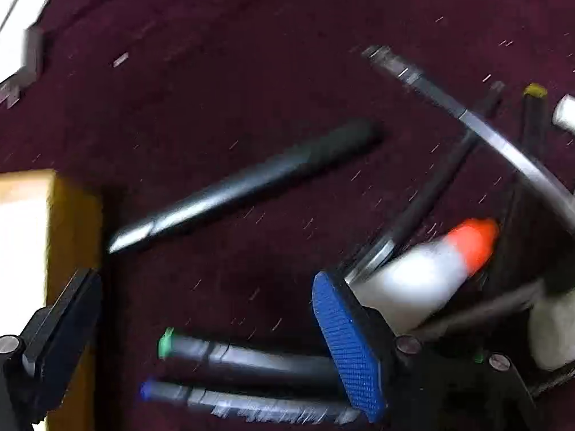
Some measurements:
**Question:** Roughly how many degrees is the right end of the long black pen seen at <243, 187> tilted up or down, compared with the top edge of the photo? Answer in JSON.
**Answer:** {"direction": "up", "degrees": 24}

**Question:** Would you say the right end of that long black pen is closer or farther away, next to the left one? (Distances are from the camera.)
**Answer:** closer

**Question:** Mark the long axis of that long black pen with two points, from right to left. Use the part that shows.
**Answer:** <380, 126> and <104, 246>

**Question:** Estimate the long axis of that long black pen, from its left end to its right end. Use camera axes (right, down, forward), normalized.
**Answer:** [0.92, -0.37, -0.13]

